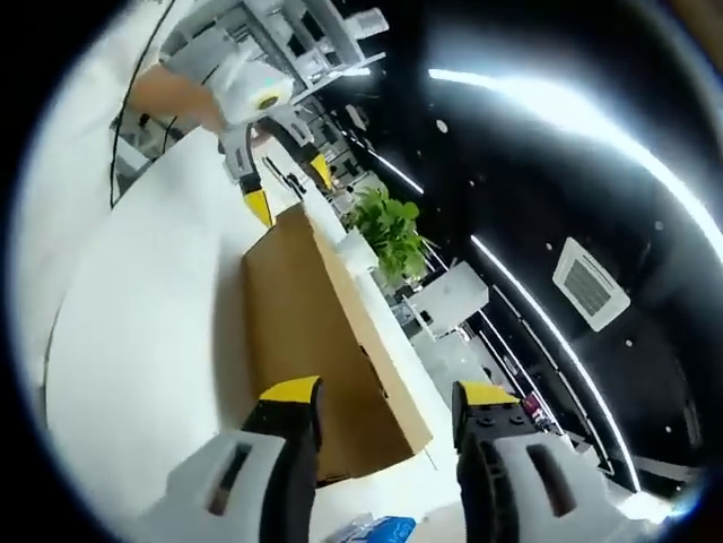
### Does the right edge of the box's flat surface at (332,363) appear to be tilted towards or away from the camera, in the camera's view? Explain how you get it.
Normal (right, down, forward): x=-0.47, y=-0.48, z=-0.74
Result: Towards.

